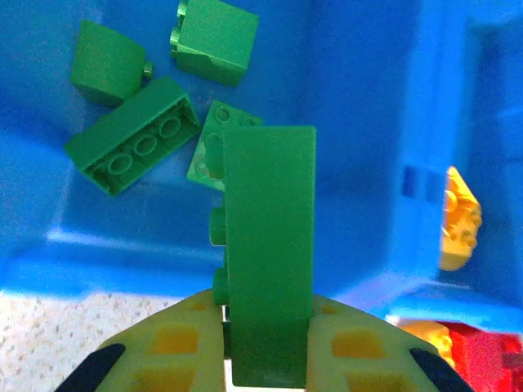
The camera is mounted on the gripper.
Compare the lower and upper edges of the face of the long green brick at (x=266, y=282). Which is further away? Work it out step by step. Normal (right, down, forward): x=-0.01, y=0.18, z=-0.98
Result: The lower edge
